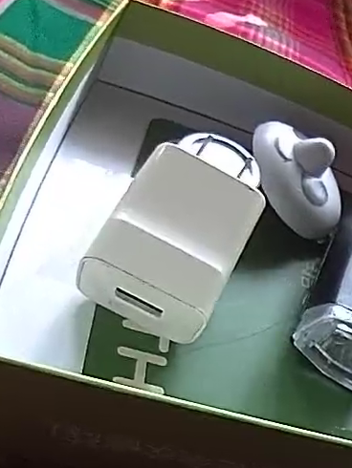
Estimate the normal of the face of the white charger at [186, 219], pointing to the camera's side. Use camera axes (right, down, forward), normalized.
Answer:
x=0.29, y=-0.49, z=-0.82
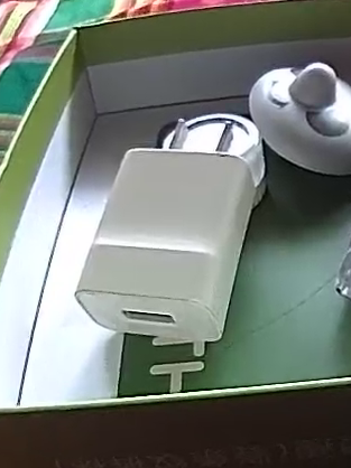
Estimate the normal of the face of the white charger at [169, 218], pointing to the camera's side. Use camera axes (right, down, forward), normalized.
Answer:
x=-0.23, y=-0.54, z=-0.81
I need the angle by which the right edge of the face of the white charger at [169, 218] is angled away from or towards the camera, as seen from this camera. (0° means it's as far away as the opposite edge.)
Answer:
16 deg towards
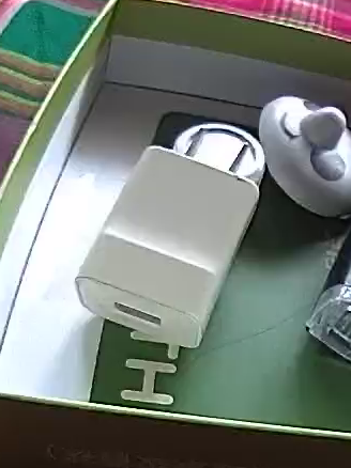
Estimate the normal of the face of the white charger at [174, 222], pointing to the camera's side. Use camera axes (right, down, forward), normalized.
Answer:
x=0.07, y=-0.51, z=-0.85
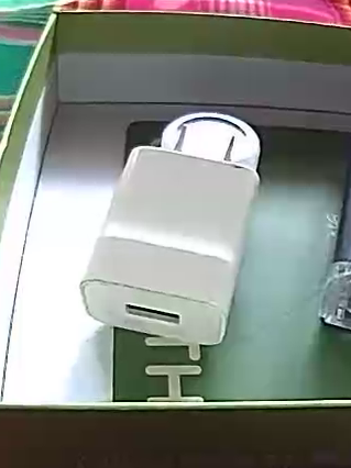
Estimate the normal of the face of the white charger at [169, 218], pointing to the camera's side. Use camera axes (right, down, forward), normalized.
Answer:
x=0.04, y=-0.56, z=-0.83
